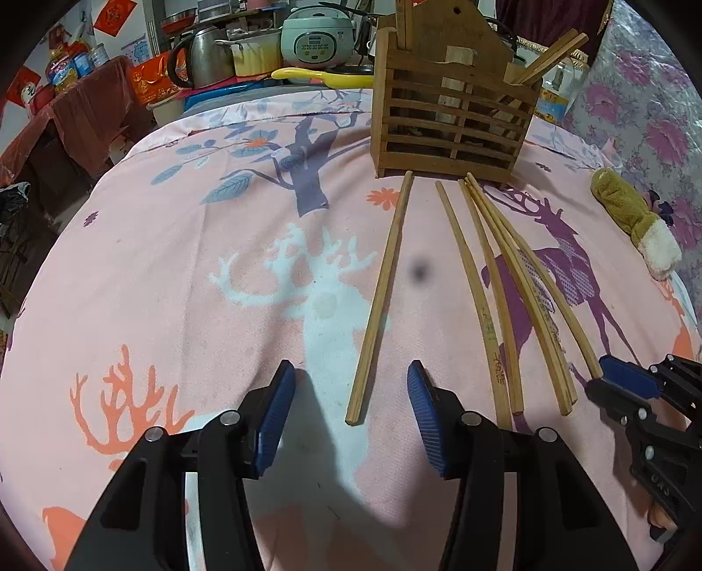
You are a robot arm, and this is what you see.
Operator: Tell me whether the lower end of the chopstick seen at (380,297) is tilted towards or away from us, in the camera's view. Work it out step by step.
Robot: Ends: lower (348,424); upper (408,170)
Axis, upper to lower (right, down, forward): (-0.25, 0.77, -0.59)
Result: Towards
